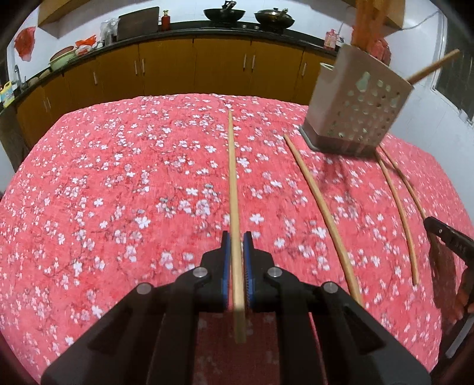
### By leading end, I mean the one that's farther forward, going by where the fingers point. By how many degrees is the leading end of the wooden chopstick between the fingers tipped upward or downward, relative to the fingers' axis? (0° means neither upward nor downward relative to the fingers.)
33 deg up.

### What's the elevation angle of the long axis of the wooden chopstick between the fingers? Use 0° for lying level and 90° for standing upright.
3 deg.

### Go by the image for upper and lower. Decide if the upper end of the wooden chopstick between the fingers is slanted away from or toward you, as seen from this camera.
Away.

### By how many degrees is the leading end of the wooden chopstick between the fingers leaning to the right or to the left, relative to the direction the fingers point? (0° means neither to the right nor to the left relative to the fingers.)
3 deg left.

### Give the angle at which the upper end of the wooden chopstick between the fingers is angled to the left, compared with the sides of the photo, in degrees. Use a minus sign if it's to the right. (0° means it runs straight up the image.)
3

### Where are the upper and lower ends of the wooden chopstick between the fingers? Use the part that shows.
(229, 110) and (241, 343)

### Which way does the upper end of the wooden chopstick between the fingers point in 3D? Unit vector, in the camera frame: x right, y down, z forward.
x=-0.05, y=-0.74, z=0.67

